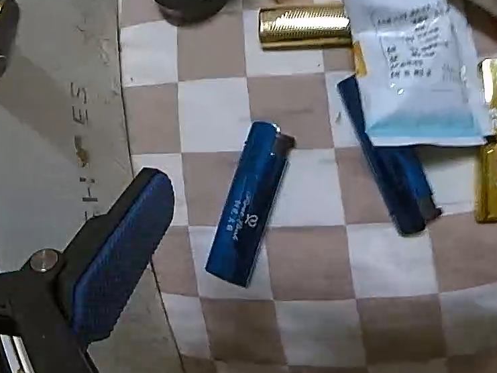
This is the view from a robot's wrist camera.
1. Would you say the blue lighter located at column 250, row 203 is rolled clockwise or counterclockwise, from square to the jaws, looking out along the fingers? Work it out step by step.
Ends: upper column 276, row 124; lower column 225, row 282
Axis, lower to upper (right, down, forward): x=0.32, y=-0.94, z=-0.09
Fingers: x=0.19, y=-0.55, z=0.81
Result: CW
